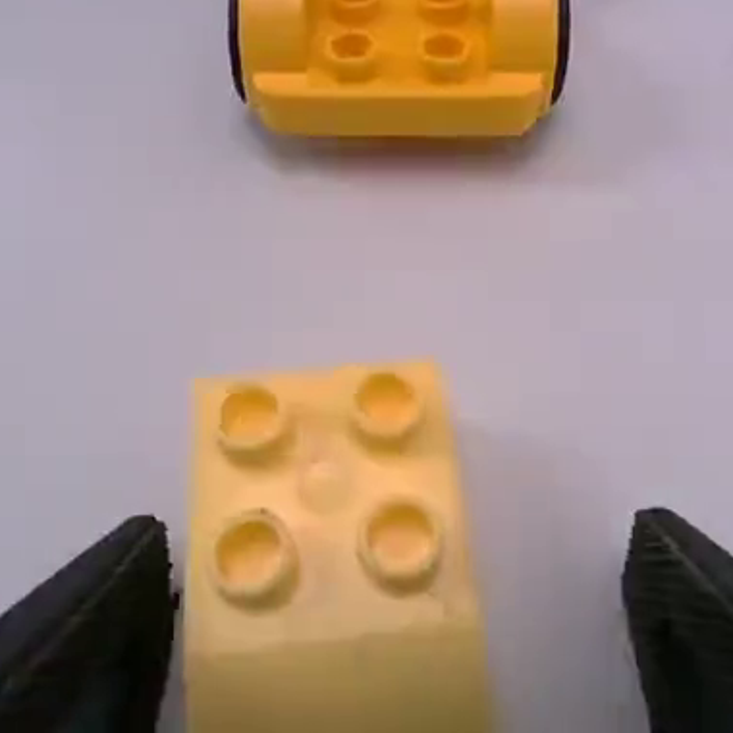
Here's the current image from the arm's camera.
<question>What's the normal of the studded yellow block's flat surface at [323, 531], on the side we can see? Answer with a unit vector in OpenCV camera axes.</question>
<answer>x=0.00, y=-0.47, z=-0.88</answer>
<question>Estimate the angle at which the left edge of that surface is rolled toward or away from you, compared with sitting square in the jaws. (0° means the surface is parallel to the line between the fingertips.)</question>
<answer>toward me by 3°</answer>
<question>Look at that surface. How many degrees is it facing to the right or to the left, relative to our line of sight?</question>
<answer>to the left by 3°</answer>
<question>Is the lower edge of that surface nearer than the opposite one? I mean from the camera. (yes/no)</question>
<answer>yes</answer>
